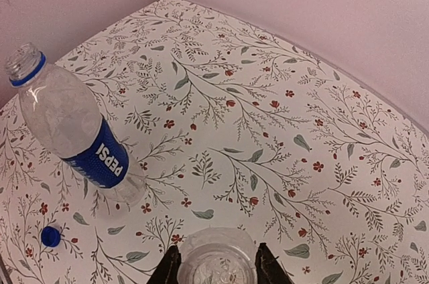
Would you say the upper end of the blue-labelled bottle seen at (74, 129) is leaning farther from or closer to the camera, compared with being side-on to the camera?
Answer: Closer
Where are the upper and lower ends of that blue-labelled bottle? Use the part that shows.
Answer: (15, 50) and (140, 199)
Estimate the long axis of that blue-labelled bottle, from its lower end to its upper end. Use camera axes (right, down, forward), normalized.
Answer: [-0.11, -0.56, -0.82]
